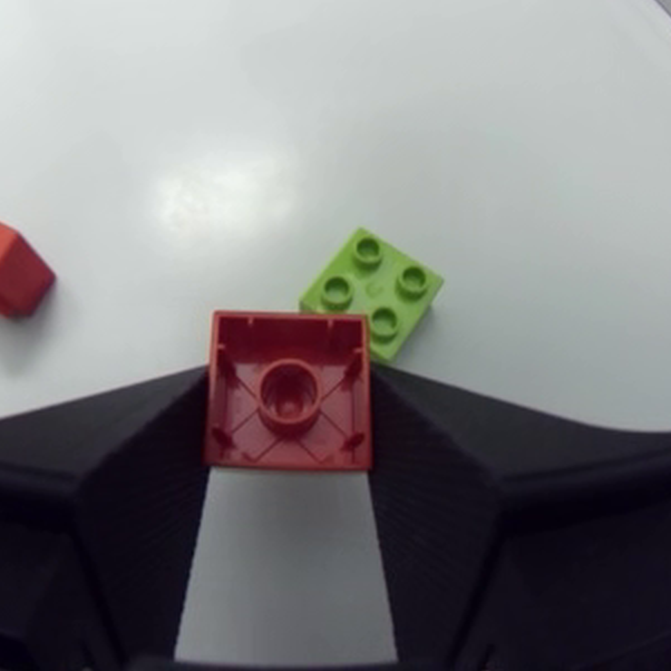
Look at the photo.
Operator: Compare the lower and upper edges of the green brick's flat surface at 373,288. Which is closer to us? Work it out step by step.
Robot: Normal (right, down, forward): (0.05, -0.31, -0.95)
Result: The lower edge
